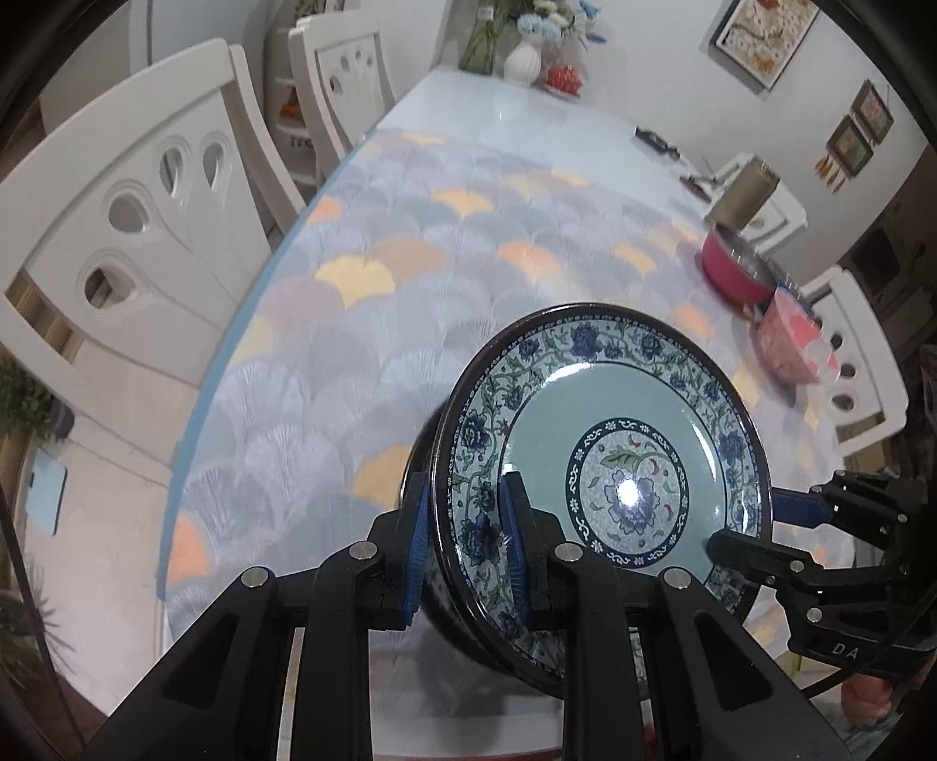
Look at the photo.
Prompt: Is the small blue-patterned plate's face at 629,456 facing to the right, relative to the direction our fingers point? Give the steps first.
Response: Normal (right, down, forward): x=0.18, y=-0.44, z=-0.88
Fingers: x=-0.02, y=-0.23, z=0.97
Result: yes

